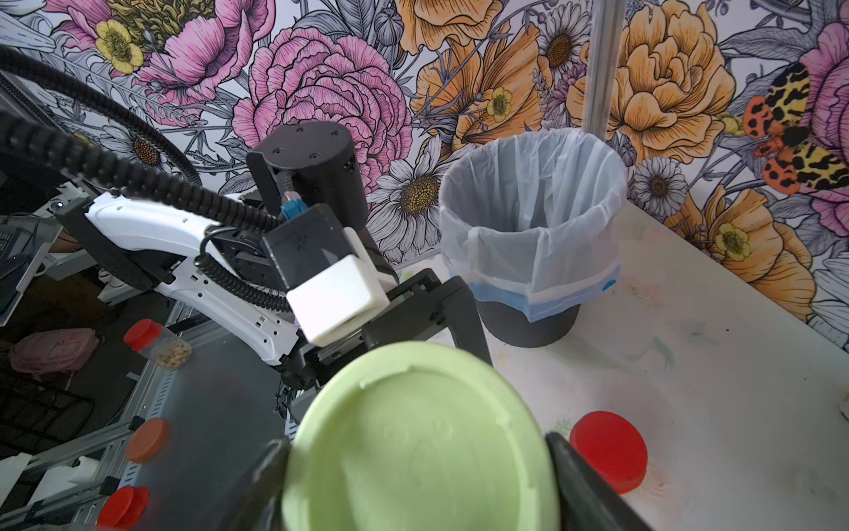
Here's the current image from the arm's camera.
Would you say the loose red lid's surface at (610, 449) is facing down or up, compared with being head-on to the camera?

Up

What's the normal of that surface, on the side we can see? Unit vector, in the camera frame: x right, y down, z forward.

x=-0.27, y=-0.63, z=-0.73

